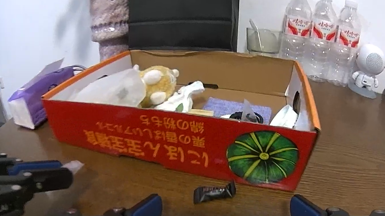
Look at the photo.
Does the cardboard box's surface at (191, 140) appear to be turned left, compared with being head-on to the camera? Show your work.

Normal (right, down, forward): x=-0.35, y=0.47, z=-0.81
Result: Yes

